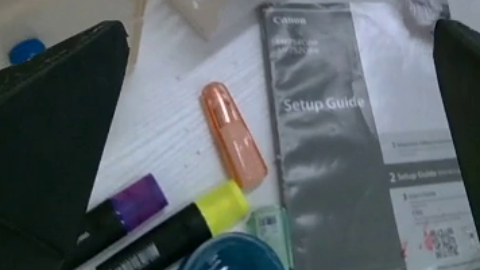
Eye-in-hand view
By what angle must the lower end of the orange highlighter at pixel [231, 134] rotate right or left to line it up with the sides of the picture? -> turn it 24° left
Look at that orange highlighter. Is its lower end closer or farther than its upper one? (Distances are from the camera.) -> closer
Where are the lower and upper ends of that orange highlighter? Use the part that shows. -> [255, 187] and [209, 83]
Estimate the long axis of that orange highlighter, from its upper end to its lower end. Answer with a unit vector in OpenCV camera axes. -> [0.42, 0.88, -0.21]
